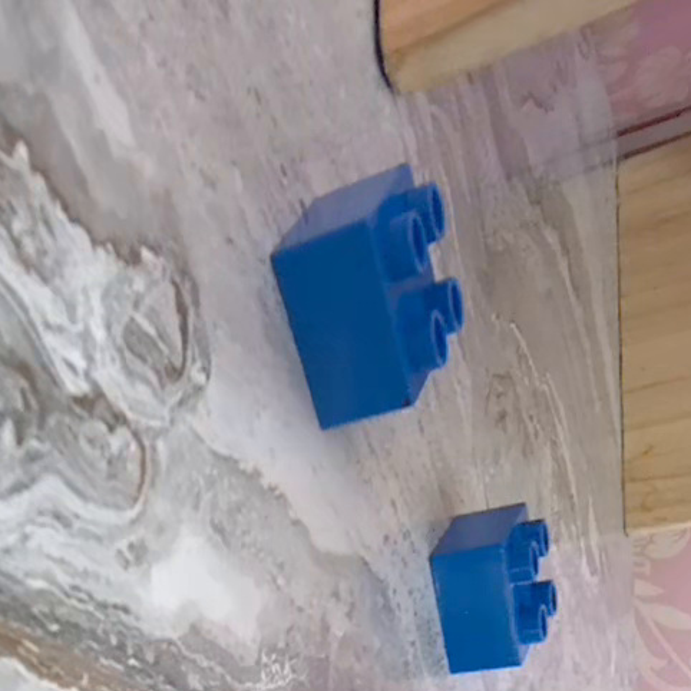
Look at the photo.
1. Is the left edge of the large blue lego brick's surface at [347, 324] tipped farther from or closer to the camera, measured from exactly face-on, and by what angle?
farther by 15 deg
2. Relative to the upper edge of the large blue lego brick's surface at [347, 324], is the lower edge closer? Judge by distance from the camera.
no
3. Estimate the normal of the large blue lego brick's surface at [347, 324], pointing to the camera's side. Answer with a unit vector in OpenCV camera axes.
(-0.25, 0.32, -0.92)
